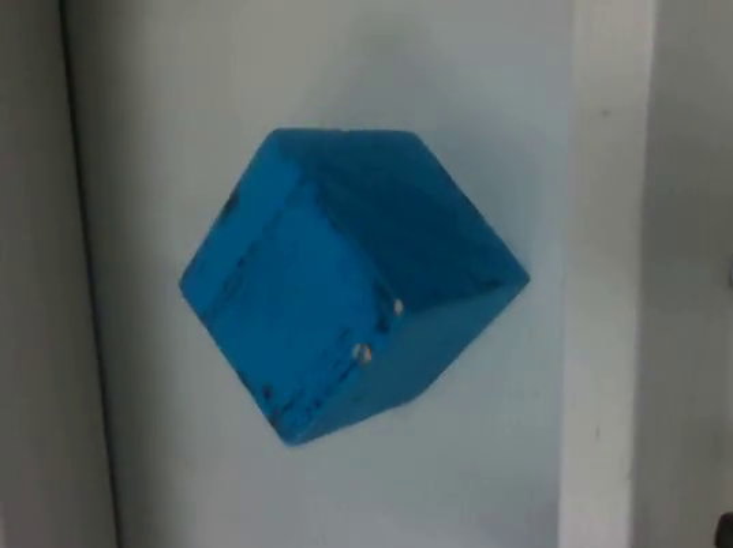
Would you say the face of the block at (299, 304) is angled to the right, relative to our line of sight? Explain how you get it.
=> Normal (right, down, forward): x=-0.68, y=0.10, z=-0.73
Result: No.
